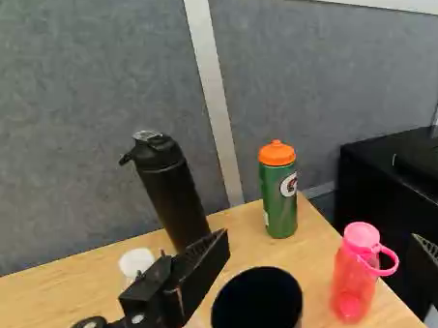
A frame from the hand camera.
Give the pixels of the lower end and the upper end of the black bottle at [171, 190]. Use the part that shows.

[193, 246] and [147, 130]

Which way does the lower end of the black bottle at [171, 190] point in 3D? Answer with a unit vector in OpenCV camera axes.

(0.20, 0.89, 0.40)

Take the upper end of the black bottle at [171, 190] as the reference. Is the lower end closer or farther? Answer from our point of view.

farther

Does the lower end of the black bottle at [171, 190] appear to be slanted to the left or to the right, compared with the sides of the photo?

to the right

